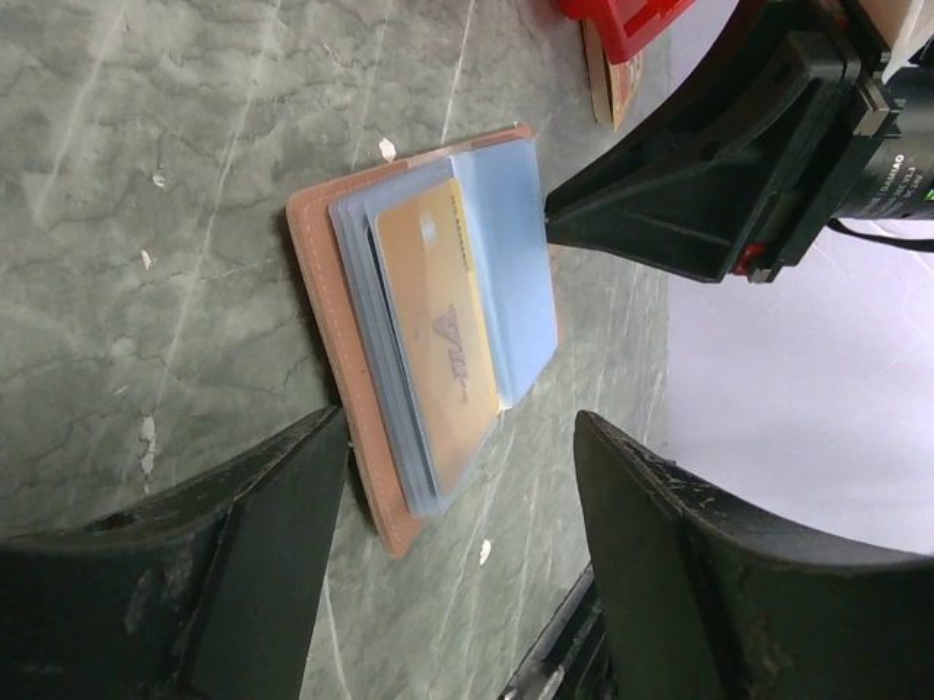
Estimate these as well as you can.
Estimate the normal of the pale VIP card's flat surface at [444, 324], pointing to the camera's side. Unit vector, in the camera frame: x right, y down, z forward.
x=0.91, y=0.00, z=-0.43
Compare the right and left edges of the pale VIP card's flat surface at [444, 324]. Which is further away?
right
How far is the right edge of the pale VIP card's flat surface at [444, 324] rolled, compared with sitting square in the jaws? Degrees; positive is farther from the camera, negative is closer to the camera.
66
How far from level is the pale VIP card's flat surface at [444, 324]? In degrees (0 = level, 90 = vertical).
4°
